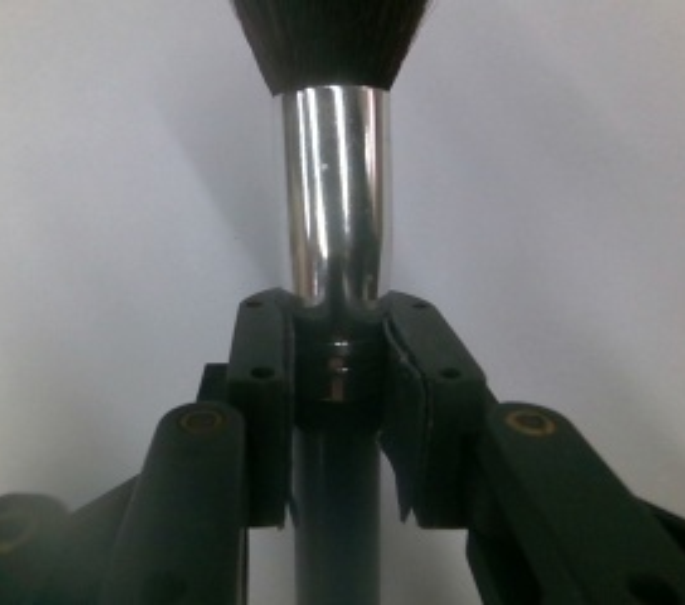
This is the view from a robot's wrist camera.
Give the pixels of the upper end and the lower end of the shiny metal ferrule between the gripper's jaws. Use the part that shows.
335,85 and 338,313

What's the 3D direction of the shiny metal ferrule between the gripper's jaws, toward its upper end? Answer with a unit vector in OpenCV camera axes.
(-0.01, -0.97, -0.23)

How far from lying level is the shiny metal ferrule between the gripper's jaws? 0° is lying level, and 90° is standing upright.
23 degrees

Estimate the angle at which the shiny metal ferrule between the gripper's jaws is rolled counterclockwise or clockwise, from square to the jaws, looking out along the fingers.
2 degrees CCW

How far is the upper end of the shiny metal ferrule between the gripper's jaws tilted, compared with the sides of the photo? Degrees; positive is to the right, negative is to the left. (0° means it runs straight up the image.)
-1

